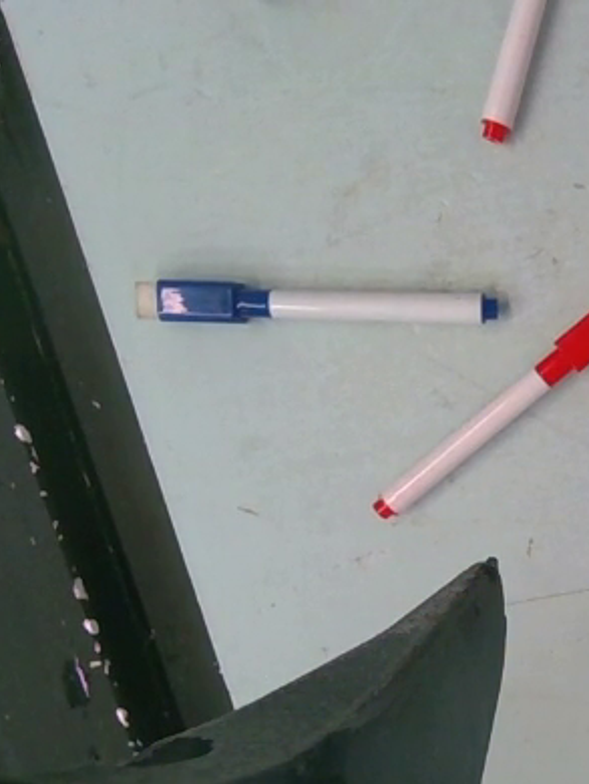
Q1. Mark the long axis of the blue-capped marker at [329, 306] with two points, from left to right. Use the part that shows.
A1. [136, 302] and [499, 309]

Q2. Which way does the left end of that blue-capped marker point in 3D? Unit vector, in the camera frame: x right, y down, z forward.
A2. x=-0.97, y=0.01, z=0.26

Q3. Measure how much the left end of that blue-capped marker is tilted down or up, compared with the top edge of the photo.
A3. Up by 1 deg.

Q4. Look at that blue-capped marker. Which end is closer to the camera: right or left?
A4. Right.

